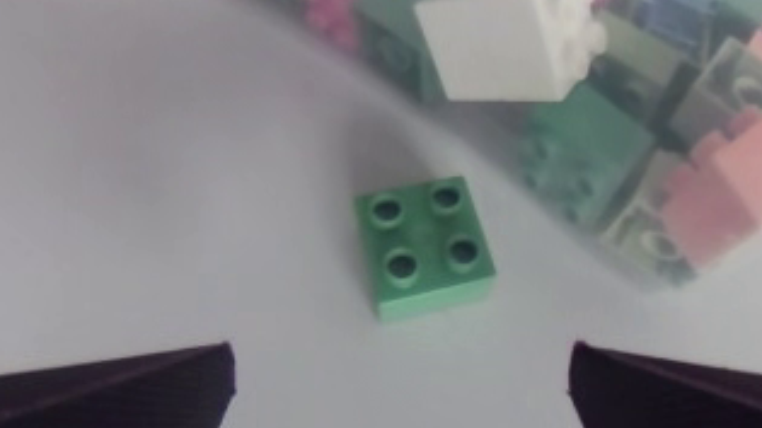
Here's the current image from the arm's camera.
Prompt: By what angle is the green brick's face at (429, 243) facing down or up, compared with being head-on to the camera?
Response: 23 degrees up.

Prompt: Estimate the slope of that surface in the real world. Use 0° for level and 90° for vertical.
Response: 1 degree.

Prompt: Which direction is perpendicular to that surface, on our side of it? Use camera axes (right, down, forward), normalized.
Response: x=-0.04, y=-0.44, z=-0.90

